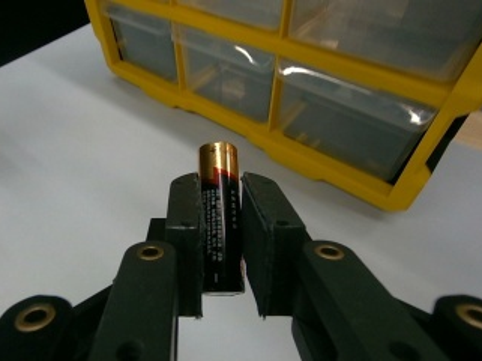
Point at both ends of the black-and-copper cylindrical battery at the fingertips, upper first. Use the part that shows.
(218,142) and (224,294)
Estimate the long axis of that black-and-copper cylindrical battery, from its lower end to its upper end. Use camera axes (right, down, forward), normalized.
[-0.06, -0.90, 0.42]
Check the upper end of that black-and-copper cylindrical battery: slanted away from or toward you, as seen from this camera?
away from me
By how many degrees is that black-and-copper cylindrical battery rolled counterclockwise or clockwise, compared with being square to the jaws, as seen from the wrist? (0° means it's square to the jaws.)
0 degrees
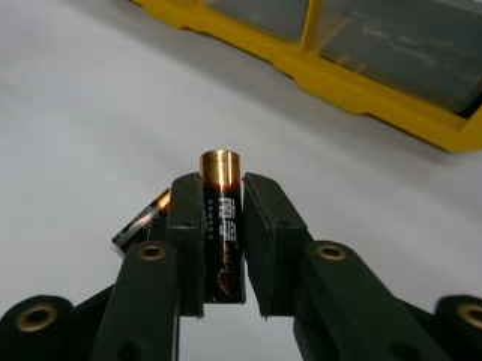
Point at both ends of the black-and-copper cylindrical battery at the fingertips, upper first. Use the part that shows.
(220,149) and (227,303)
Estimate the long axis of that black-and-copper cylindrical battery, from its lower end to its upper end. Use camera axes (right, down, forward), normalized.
[-0.06, -0.95, 0.30]
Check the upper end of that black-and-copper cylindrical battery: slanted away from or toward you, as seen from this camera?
away from me
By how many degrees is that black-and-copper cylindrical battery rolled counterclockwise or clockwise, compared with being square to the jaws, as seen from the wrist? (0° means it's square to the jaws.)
counterclockwise by 1 degree
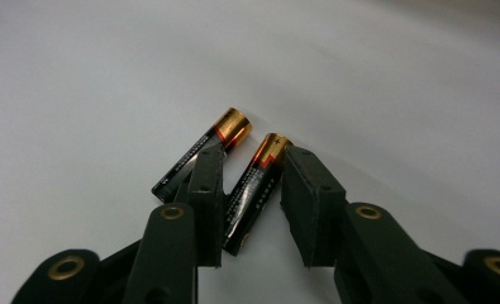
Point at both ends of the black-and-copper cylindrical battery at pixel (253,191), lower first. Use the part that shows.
(225,250) and (279,134)
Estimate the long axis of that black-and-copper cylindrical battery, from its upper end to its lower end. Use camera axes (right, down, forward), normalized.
[-0.42, 0.84, -0.35]
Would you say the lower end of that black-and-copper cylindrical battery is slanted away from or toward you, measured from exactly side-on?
toward me
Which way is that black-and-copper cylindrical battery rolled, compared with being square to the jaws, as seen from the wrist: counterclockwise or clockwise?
clockwise
